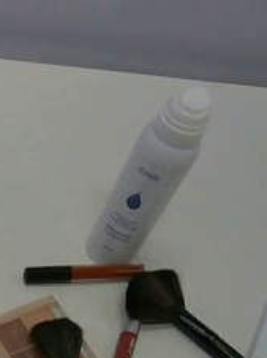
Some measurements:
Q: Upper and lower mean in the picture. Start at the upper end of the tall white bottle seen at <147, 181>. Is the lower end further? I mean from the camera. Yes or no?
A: yes
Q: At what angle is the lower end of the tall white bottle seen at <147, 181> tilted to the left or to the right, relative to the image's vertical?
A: left by 29 deg
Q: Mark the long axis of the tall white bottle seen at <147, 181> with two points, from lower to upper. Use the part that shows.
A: <101, 264> and <200, 87>
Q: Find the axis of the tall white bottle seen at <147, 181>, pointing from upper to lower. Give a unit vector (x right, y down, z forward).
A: (-0.36, 0.73, 0.58)
